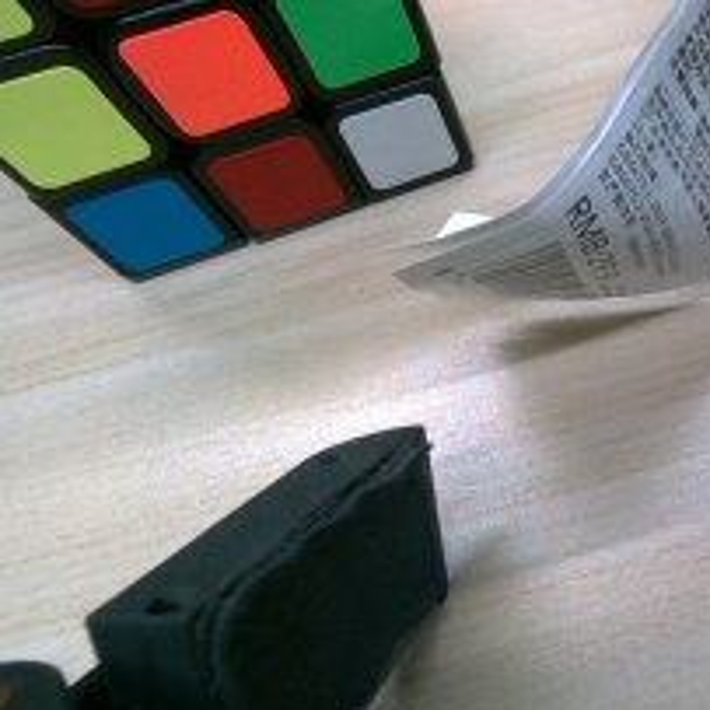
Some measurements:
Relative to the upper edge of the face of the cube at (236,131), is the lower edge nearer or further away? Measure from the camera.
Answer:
further away
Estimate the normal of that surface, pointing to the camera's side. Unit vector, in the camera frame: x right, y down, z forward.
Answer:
x=0.20, y=0.77, z=-0.60
